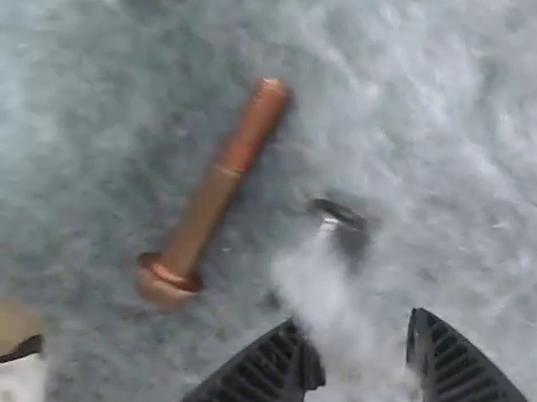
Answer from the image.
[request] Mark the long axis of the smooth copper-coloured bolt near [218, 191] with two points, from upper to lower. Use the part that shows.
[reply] [278, 80] and [155, 305]
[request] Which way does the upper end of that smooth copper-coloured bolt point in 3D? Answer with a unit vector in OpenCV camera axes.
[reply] [0.48, -0.85, -0.21]
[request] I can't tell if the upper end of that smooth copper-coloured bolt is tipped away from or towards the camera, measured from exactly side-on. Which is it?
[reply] towards the camera
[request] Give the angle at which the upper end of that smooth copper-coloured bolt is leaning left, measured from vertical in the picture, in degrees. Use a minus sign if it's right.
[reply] -29
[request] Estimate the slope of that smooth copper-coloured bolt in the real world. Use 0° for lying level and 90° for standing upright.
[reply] 2°
